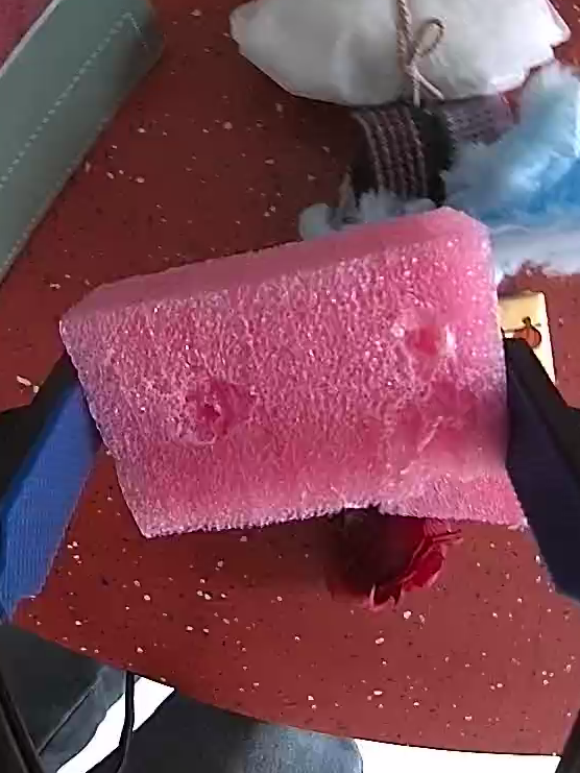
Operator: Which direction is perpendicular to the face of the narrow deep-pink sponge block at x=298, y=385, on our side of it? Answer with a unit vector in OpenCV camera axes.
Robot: x=-0.05, y=0.39, z=-0.92
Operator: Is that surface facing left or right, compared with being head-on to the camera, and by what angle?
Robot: 2° left
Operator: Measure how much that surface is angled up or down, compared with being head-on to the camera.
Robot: 23° down
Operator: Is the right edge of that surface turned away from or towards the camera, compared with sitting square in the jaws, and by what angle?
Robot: 2° towards the camera
